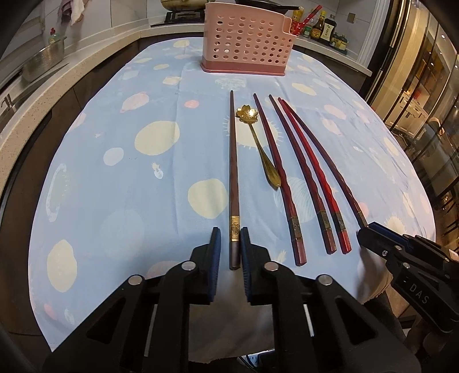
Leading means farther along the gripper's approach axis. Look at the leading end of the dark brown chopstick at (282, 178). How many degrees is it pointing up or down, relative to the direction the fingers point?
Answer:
Up by 42°.
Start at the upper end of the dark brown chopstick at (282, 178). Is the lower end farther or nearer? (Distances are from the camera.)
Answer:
Nearer.
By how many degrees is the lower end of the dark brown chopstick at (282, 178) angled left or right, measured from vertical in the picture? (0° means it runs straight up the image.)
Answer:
Right by 15°.
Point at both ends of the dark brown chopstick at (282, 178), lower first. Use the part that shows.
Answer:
(301, 265) and (254, 93)
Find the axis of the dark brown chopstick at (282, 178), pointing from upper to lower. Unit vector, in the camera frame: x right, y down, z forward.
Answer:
(0.06, 0.84, -0.54)
